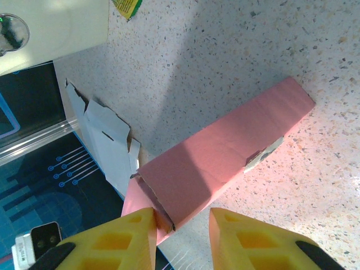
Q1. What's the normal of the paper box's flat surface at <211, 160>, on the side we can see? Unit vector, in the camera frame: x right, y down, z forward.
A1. (0.25, -0.51, -0.82)

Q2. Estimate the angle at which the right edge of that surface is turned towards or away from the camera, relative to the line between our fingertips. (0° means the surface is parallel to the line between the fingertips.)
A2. Away from the camera by 15 degrees

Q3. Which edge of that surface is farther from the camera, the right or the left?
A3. The right edge

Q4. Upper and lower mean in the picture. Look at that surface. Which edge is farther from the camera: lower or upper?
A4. The upper edge

